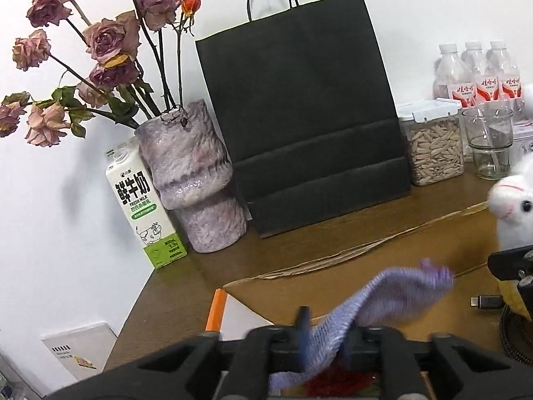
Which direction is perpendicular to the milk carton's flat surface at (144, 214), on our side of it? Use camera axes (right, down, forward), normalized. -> x=0.16, y=0.25, z=-0.96
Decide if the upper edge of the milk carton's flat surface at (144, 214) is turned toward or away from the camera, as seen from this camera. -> toward
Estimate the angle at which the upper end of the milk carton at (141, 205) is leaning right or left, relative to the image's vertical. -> 24° left
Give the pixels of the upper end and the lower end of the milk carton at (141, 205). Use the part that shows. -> (116, 143) and (170, 264)
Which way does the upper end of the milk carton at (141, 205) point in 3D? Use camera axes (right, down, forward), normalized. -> x=-0.33, y=-0.91, z=-0.27
